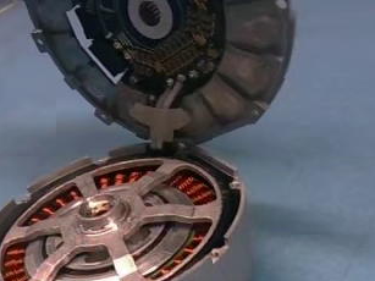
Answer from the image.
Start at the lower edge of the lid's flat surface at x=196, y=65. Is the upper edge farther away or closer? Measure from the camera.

closer

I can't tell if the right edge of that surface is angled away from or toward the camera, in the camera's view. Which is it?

toward the camera

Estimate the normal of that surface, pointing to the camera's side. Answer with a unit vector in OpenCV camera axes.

(-0.36, 0.47, -0.80)

